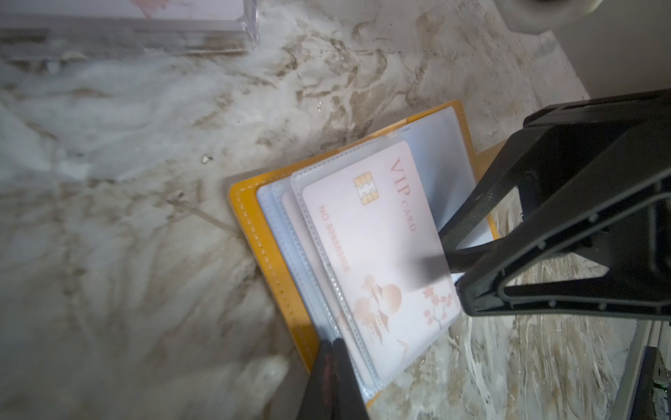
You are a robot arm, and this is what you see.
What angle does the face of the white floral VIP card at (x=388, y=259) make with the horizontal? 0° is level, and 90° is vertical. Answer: 14 degrees
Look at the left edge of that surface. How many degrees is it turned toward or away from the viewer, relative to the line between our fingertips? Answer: toward by 22 degrees
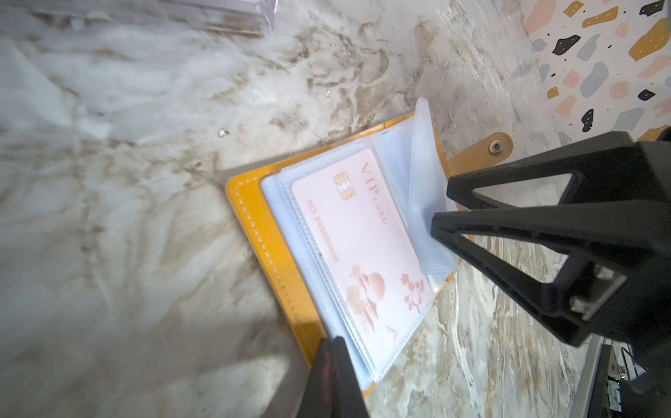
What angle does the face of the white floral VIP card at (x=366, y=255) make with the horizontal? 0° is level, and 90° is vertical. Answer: 1 degree
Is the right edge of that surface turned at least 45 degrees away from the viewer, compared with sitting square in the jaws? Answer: nope
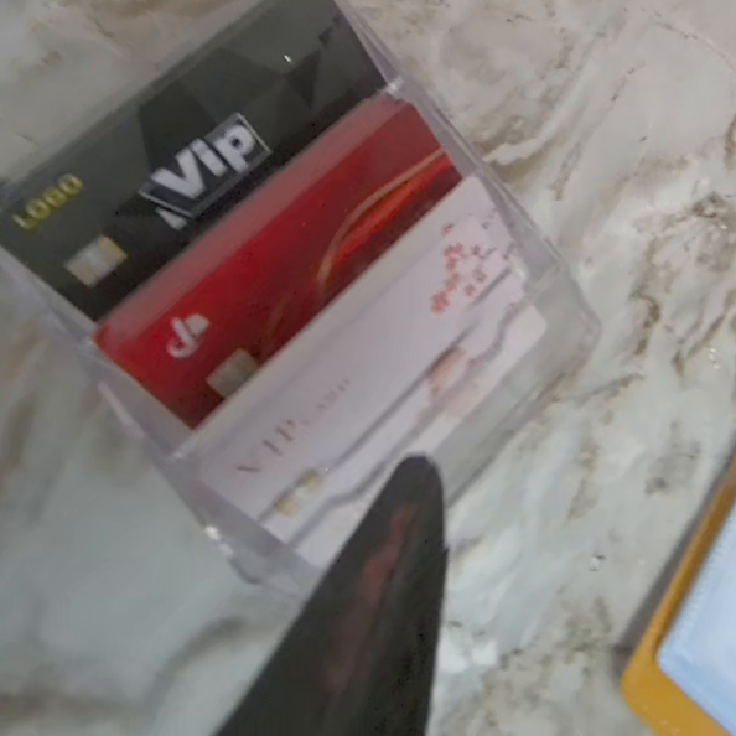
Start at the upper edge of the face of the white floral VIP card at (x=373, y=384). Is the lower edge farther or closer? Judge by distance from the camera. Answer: farther
